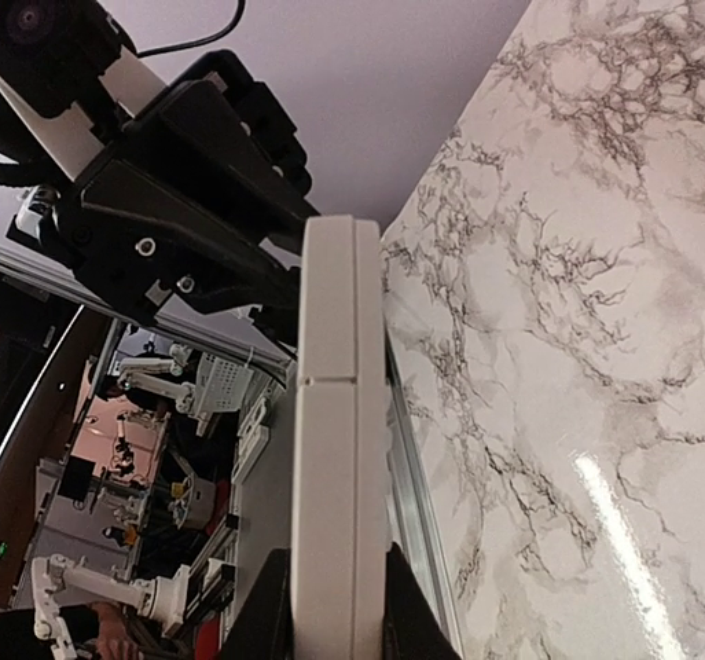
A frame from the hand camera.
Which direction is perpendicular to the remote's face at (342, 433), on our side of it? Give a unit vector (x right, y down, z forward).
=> x=0.10, y=-0.36, z=-0.93
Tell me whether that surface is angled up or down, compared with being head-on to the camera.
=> up
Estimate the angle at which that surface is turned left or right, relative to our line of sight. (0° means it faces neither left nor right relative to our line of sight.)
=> 5° right
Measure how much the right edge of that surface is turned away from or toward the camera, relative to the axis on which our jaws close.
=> 2° away from the camera
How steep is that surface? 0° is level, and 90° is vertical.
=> 68°
